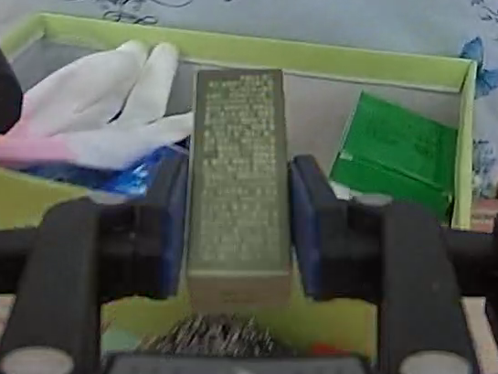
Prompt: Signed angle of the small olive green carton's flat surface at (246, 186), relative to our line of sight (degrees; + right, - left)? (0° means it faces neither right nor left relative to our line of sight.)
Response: -3

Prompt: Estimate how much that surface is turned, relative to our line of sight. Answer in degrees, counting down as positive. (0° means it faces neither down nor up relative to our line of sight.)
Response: -35

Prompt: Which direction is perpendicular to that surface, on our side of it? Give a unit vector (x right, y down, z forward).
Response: [-0.04, -0.58, -0.82]

